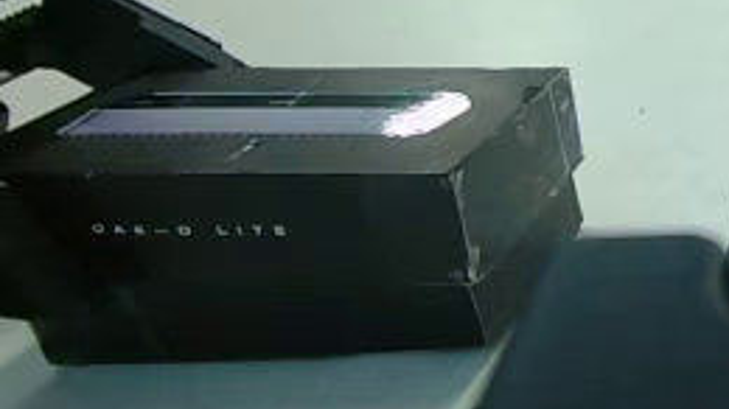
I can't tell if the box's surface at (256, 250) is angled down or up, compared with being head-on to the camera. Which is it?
Down.
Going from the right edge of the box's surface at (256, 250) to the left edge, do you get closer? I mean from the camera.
No.
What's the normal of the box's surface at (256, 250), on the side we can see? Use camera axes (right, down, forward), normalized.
[-0.52, 0.51, -0.69]
